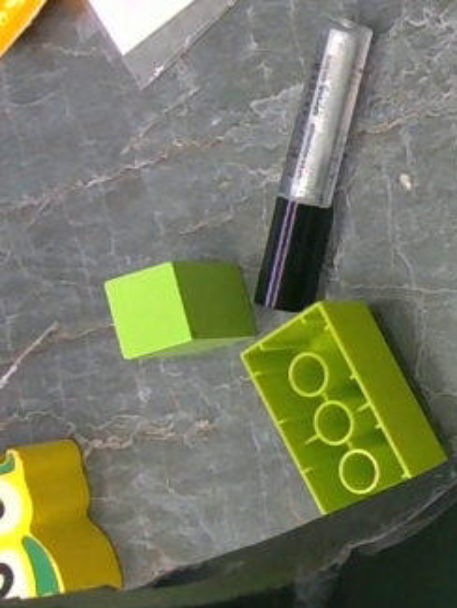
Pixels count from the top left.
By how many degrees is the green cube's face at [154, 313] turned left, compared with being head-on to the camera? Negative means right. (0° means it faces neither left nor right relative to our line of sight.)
49
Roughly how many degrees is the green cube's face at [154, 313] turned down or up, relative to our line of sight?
down by 1 deg
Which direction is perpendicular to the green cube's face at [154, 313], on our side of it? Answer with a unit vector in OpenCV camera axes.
[-0.71, 0.00, -0.70]
